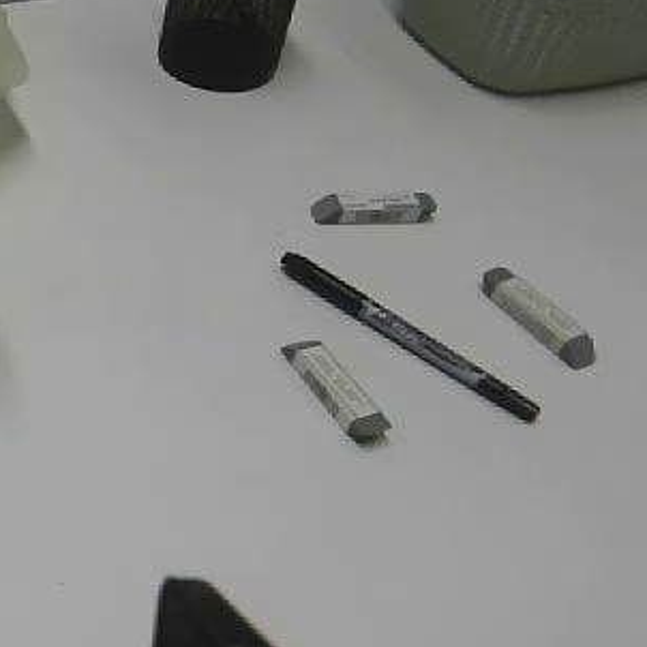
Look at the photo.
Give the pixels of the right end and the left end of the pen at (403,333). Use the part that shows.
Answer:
(537,415) and (281,258)
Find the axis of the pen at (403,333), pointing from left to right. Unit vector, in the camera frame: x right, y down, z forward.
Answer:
(0.80, 0.55, -0.26)
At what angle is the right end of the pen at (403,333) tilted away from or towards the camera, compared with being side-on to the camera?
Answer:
Towards by 12°.
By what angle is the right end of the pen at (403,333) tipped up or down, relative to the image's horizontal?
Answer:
Down by 32°.
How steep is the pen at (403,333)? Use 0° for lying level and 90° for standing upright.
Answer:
1°.
